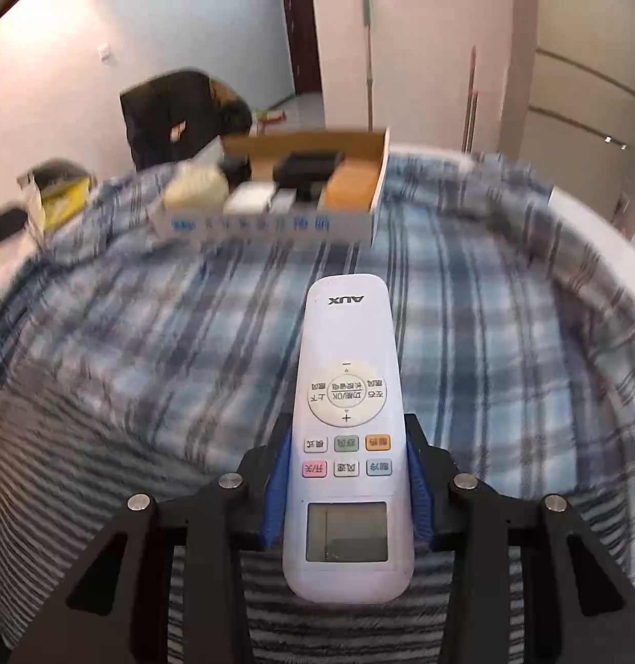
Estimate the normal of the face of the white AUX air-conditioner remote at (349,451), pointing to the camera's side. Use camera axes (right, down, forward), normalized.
(-0.15, -0.65, -0.75)
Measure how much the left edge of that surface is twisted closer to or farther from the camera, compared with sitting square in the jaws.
farther by 5 degrees
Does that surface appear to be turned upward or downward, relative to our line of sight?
up
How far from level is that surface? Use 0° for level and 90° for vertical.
5 degrees
